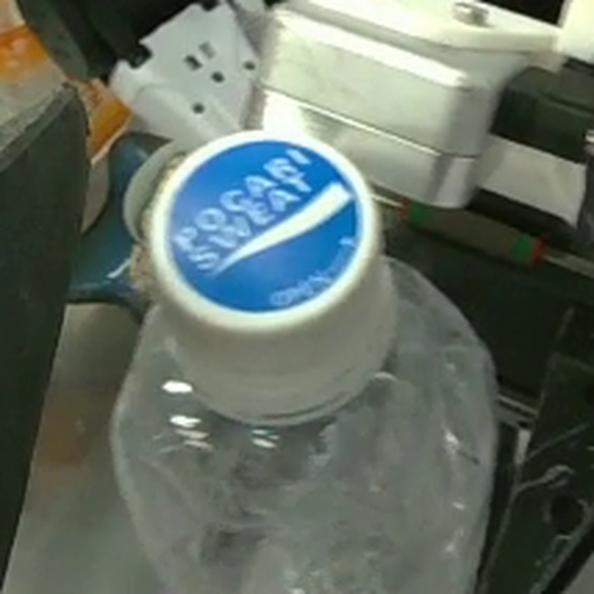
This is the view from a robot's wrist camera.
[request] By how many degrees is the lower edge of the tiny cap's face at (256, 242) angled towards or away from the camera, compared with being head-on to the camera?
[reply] Towards the camera by 27 degrees
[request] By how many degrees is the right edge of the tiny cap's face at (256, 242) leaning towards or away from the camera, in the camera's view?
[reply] Towards the camera by 6 degrees
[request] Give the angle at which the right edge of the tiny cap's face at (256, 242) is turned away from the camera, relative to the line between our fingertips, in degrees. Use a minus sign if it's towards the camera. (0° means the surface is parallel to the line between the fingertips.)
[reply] -1
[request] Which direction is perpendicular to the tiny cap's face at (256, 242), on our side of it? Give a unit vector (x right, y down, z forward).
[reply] x=-0.07, y=-0.40, z=-0.91
